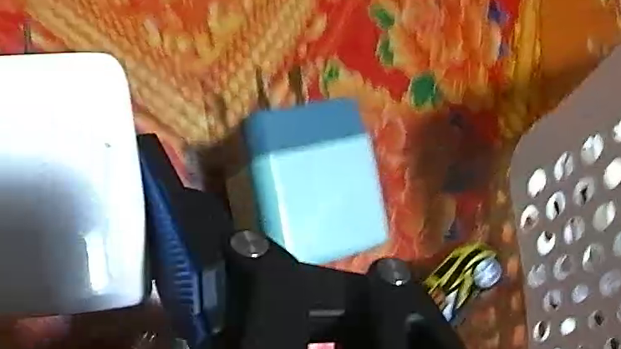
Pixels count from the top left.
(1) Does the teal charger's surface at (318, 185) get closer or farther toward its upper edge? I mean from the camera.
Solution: farther
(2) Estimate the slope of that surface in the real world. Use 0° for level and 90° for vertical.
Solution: 1 degree
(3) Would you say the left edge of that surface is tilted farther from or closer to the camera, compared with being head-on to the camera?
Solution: closer
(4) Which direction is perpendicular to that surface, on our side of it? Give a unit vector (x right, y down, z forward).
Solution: x=0.48, y=-0.24, z=-0.84
